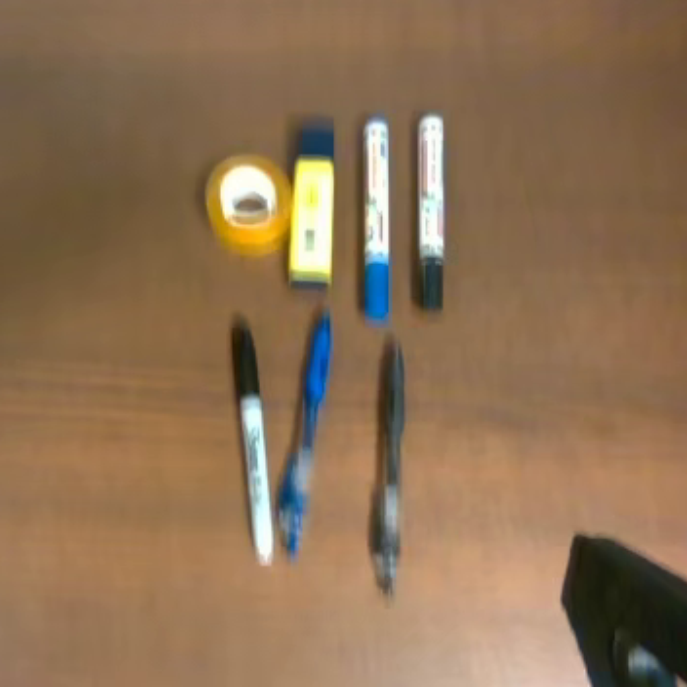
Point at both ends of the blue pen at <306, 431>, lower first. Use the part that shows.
<283, 558> and <328, 311>

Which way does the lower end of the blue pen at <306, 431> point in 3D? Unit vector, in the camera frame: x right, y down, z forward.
[-0.16, 0.95, -0.25]

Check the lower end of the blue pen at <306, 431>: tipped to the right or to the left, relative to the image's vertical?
Left

